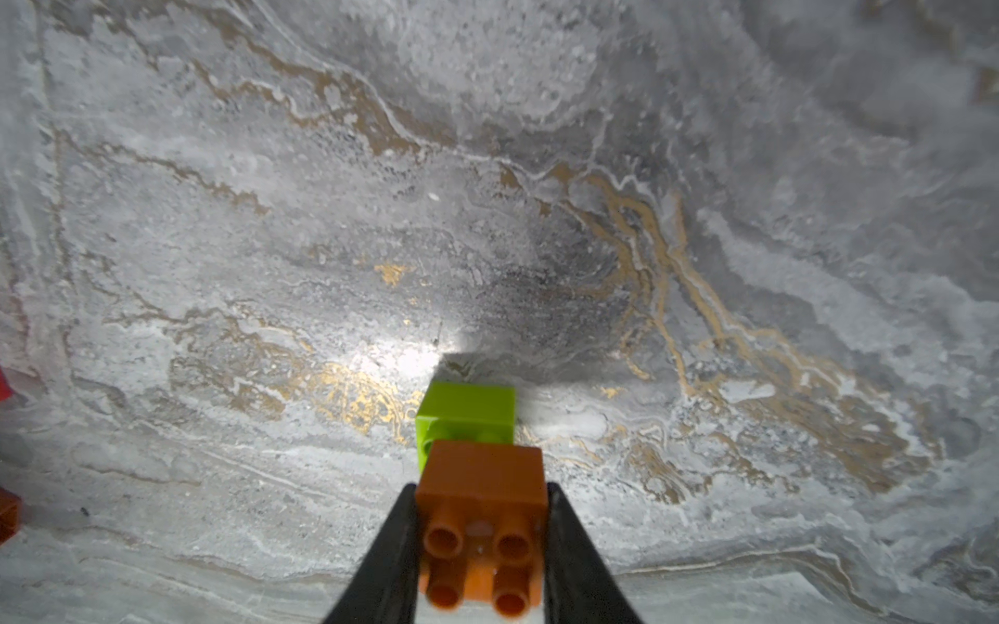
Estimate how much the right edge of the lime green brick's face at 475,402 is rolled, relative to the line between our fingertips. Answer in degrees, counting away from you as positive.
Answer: 1
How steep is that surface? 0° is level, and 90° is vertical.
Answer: 88 degrees
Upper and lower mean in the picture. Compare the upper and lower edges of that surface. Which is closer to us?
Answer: lower
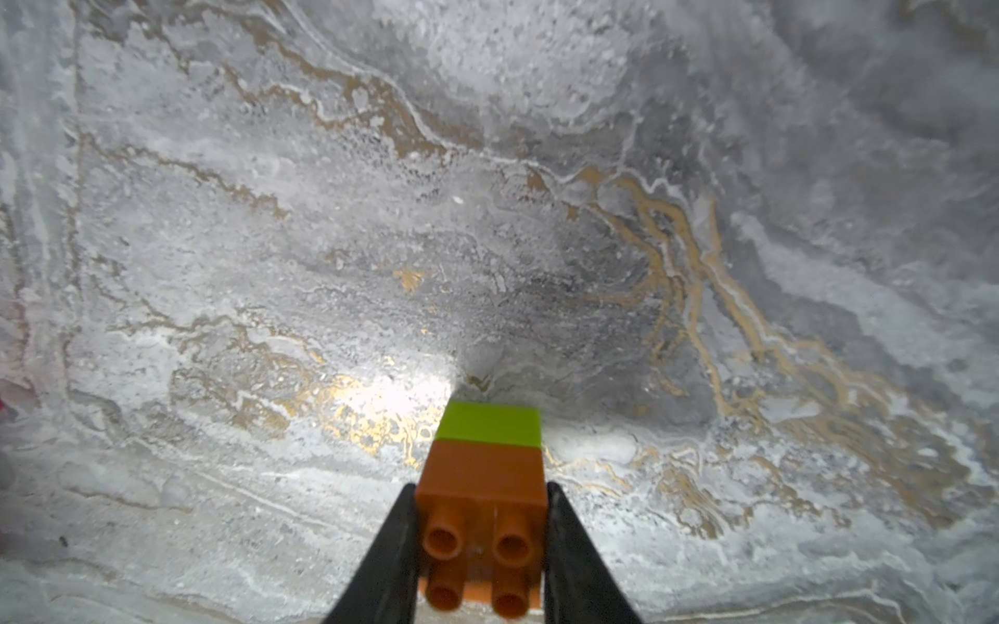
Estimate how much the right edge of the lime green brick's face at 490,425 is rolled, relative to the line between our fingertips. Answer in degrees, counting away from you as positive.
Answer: 3
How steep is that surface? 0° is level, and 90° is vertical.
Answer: 88 degrees
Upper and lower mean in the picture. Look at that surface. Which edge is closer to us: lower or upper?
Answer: lower
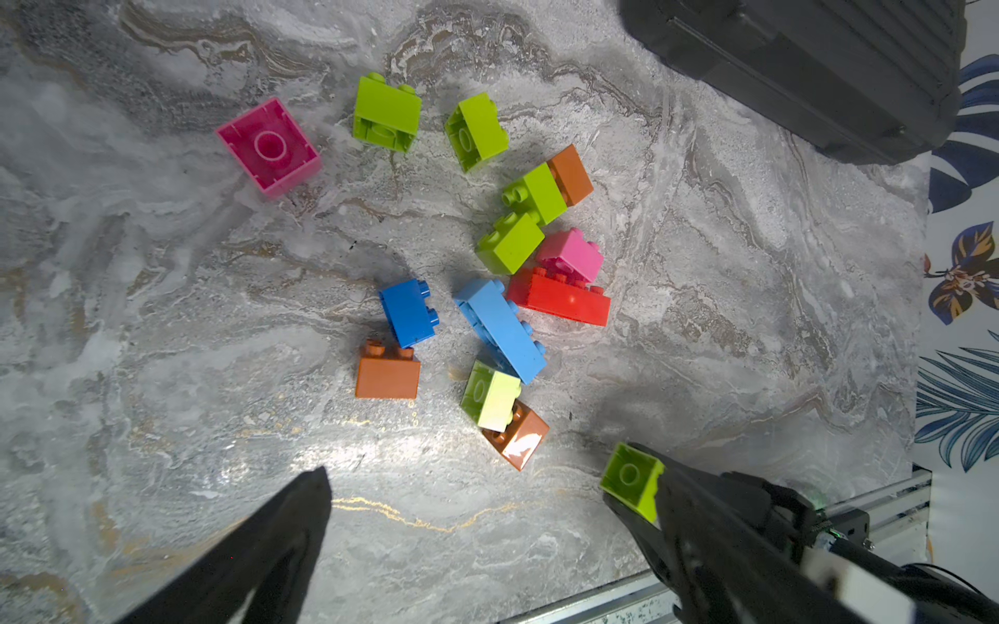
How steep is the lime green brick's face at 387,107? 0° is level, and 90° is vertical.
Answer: 0 degrees
